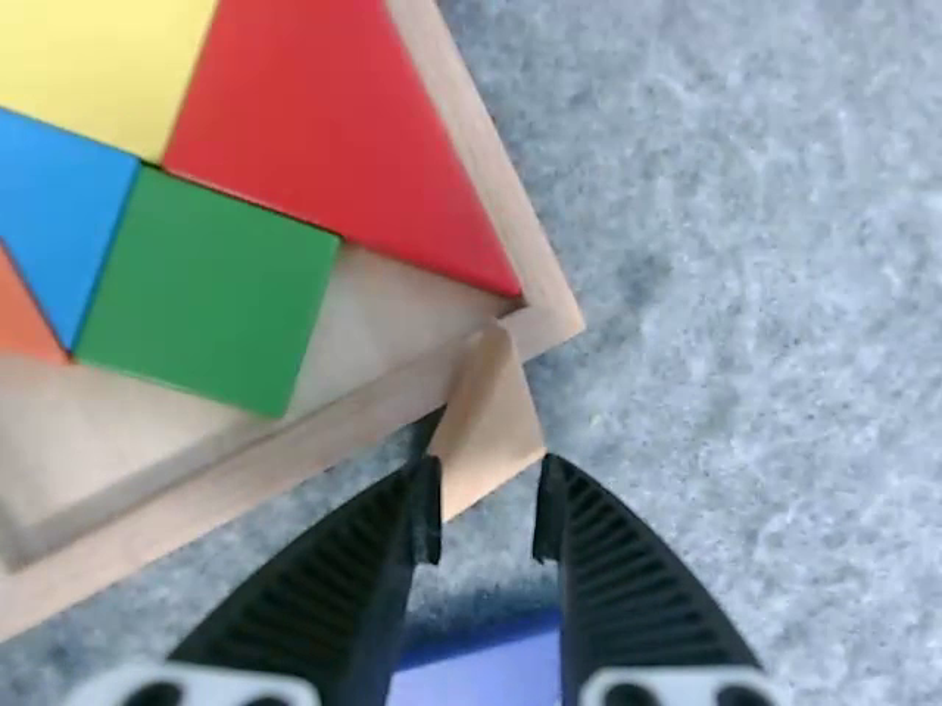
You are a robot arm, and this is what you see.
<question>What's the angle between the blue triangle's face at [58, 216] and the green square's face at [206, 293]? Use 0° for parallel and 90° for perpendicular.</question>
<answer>1 degree</answer>
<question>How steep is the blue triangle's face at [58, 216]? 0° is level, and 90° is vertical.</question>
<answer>1 degree</answer>
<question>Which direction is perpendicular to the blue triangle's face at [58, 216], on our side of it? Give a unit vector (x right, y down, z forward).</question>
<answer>(0.22, 0.02, -0.97)</answer>
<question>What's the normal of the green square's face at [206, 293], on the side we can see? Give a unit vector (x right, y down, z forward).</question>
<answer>(0.23, 0.00, -0.97)</answer>
